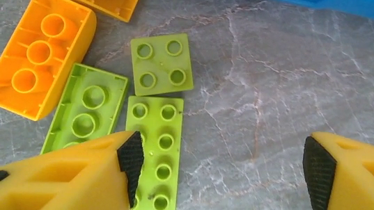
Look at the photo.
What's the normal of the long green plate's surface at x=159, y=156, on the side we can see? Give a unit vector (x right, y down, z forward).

(-0.05, 0.12, -0.99)

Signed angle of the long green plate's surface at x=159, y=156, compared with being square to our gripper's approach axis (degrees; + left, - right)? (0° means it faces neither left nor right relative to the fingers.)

-6

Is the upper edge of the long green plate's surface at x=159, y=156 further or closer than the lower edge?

closer

